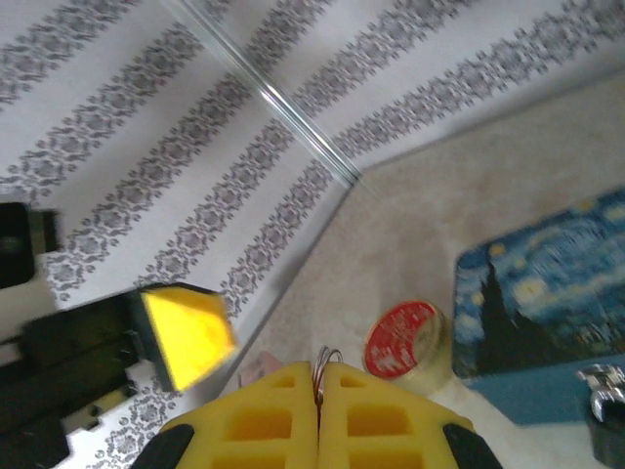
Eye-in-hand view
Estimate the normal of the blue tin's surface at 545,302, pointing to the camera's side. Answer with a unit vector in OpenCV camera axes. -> (-0.71, -0.62, -0.33)
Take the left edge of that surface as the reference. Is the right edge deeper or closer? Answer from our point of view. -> Closer.
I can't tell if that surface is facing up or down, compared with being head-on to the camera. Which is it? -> Up.
